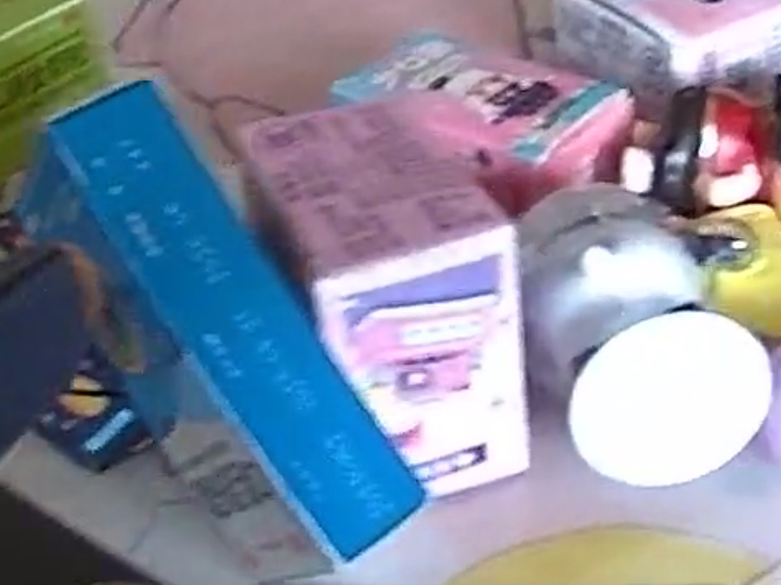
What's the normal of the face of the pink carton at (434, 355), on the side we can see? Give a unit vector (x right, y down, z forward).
x=0.37, y=0.49, z=-0.79

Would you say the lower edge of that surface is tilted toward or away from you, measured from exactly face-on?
away

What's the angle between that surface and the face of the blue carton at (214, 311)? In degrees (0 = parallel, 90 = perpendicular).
45 deg

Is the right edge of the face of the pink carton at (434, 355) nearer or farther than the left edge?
farther

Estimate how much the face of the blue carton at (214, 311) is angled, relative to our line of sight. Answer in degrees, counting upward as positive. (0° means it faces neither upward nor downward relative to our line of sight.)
15

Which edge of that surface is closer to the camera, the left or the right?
left

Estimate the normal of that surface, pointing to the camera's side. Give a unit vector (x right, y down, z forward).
x=0.36, y=-0.28, z=-0.89

